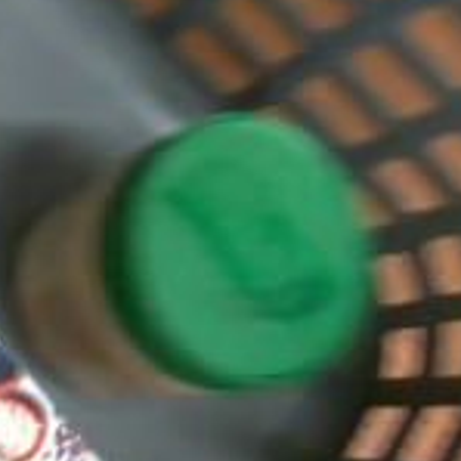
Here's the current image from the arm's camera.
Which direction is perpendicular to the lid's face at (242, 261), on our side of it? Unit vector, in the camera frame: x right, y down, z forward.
[0.46, -0.16, -0.87]

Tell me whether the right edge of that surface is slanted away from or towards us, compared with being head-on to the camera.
away from us

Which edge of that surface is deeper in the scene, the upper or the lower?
the upper edge

